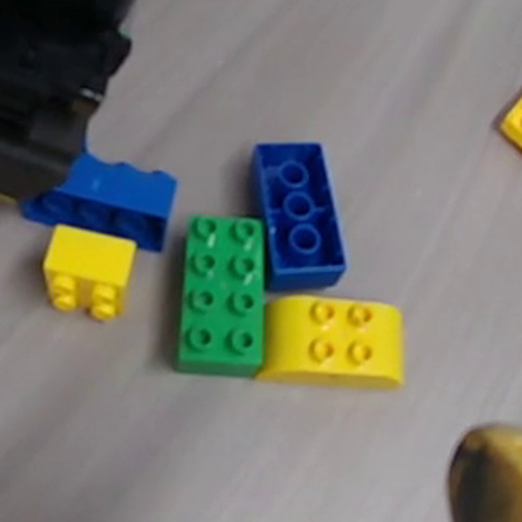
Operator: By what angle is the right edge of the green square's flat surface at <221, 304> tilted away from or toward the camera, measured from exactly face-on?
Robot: 7 degrees away
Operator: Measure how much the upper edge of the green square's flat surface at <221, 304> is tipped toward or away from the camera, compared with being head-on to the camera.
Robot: 22 degrees away
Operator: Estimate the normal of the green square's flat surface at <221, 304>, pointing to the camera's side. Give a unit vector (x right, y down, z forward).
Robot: x=0.15, y=-0.44, z=-0.89
